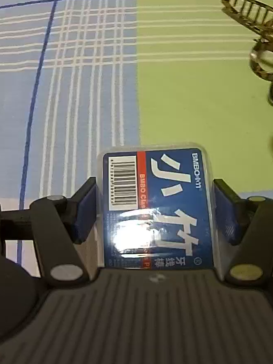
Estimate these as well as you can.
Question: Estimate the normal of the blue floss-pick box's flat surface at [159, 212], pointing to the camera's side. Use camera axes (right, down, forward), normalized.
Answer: [-0.10, -0.22, -0.97]

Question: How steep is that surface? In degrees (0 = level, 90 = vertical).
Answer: 3°.

